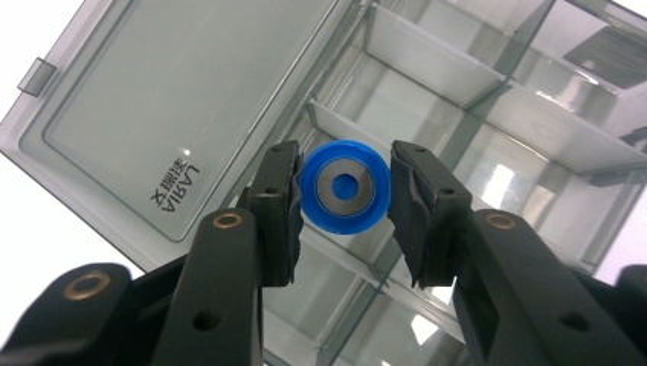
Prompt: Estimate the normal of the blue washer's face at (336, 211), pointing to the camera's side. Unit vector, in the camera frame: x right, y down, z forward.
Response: [-0.03, 0.05, -1.00]

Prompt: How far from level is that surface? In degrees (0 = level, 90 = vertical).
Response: 7 deg

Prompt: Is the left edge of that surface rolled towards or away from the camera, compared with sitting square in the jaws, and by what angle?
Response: away from the camera by 1 deg

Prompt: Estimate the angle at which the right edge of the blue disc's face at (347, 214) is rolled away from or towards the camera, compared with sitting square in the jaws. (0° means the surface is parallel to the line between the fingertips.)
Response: towards the camera by 1 deg

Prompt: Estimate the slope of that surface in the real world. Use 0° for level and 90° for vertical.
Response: 7 deg

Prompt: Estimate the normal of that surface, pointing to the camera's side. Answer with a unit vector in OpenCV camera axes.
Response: [-0.02, 0.05, -1.00]

